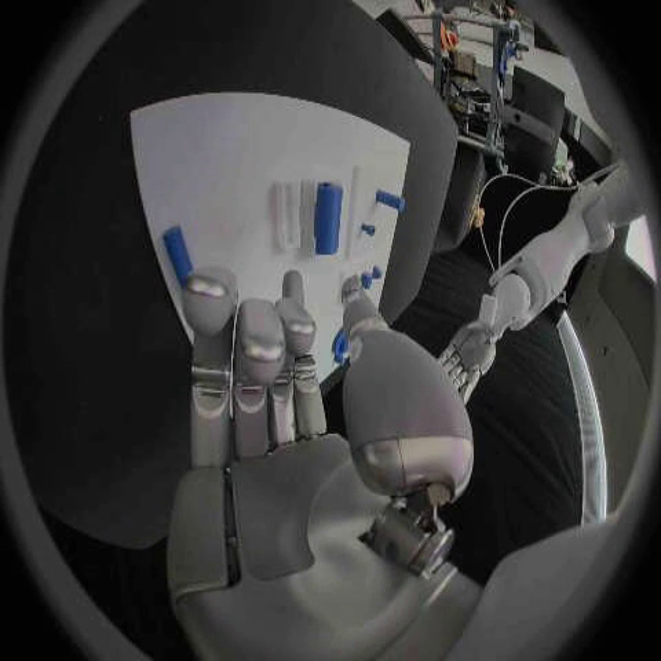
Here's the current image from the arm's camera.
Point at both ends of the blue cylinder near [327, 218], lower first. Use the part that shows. [325, 254] and [330, 182]
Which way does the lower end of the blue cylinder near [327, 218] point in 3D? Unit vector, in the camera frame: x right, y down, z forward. (-0.10, 0.77, 0.63)
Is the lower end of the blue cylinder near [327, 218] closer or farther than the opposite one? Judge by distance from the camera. Farther
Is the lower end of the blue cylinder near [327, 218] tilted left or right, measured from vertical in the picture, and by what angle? 4 degrees left
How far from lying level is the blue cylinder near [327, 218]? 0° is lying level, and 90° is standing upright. 2 degrees
